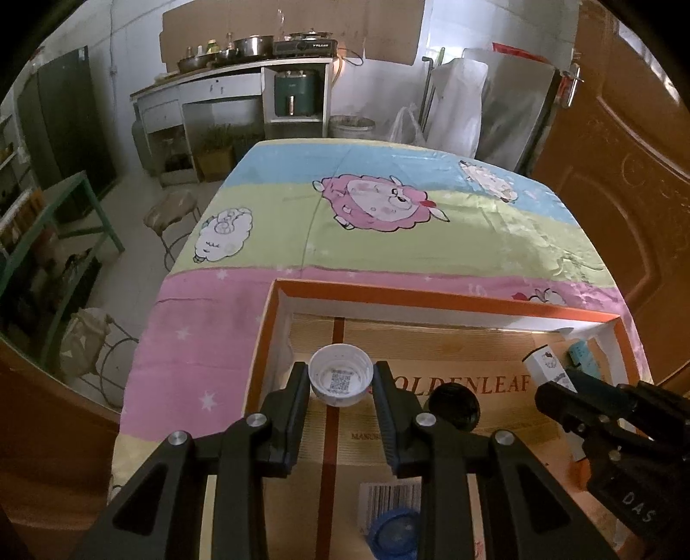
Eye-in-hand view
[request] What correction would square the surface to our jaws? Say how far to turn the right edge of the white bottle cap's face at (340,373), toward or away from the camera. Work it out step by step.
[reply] Normal (right, down, forward): x=0.17, y=-0.45, z=-0.88
Line between the fingertips: x=1.00, y=0.01, z=0.02
Result: turn it toward the camera by 9°
